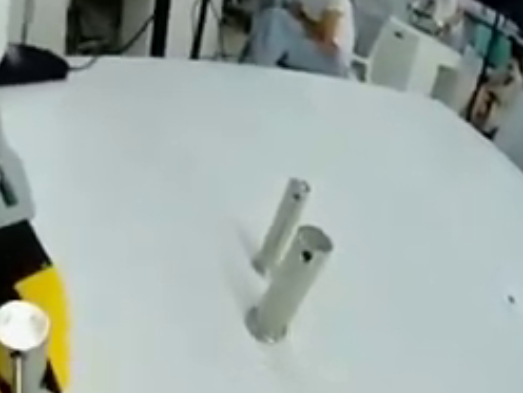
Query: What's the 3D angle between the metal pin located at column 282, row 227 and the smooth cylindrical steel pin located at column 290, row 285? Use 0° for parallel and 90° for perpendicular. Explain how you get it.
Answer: Ends: upper column 302, row 180; lower column 260, row 273
Axis, lower to upper (right, down, forward): x=0.33, y=-0.80, z=-0.50
Other ends: upper column 321, row 230; lower column 257, row 337
Other axis, lower to upper: x=0.35, y=-0.80, z=-0.49
Result: 1°
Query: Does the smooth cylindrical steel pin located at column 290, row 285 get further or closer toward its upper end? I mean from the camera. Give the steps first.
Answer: Ends: upper column 321, row 230; lower column 257, row 337
Axis, lower to upper (right, down, forward): x=0.35, y=-0.80, z=-0.49
Result: Closer
